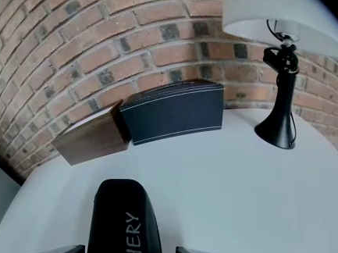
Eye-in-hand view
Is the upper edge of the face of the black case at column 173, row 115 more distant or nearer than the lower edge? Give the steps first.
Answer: Normal (right, down, forward): [0.12, 0.41, -0.90]
Result: Nearer.
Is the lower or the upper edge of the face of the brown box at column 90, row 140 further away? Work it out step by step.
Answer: Normal (right, down, forward): [0.10, 0.38, -0.92]
Result: The lower edge.
